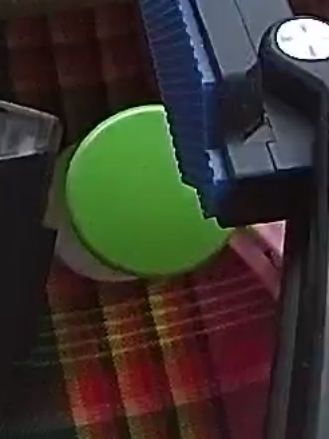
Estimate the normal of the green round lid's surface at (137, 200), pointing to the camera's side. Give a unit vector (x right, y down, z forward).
x=0.31, y=-0.10, z=-0.95
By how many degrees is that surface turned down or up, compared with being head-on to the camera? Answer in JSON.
{"direction": "up", "degrees": 7}
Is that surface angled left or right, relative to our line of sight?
right
